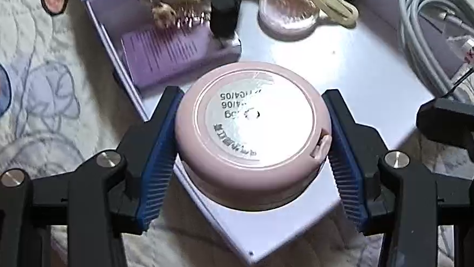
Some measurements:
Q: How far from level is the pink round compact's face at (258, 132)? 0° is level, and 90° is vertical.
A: 4°
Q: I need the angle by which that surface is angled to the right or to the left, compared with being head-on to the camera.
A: right by 6°
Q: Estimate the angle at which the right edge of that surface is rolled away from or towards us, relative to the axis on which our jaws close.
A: away by 3°
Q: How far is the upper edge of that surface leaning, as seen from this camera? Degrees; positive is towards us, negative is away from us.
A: -27
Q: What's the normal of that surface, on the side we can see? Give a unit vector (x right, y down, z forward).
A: (0.04, -0.45, -0.89)
